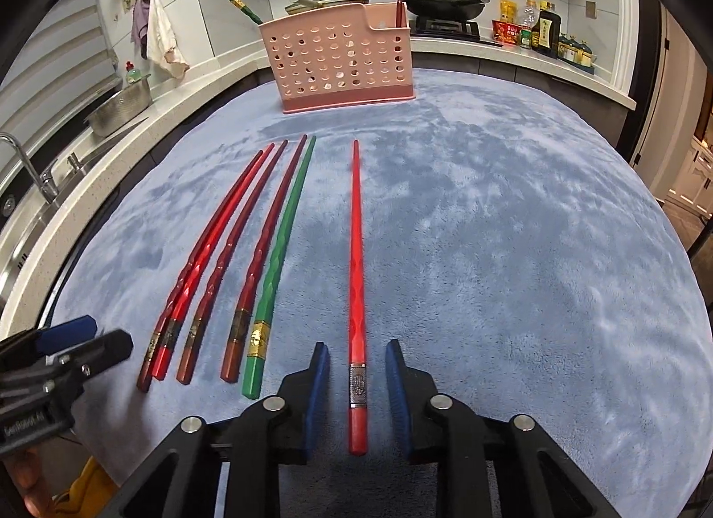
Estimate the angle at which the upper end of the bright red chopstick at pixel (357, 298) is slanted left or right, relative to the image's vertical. 0 degrees
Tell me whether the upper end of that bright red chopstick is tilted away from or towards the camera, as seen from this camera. Away
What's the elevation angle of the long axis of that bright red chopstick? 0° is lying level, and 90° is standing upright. 1 degree
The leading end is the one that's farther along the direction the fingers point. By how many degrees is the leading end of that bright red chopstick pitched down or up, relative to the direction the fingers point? 41 degrees up
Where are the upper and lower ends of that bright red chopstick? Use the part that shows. (356, 140) and (358, 455)
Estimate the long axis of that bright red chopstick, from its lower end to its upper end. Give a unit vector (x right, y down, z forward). (0.00, -0.77, 0.64)
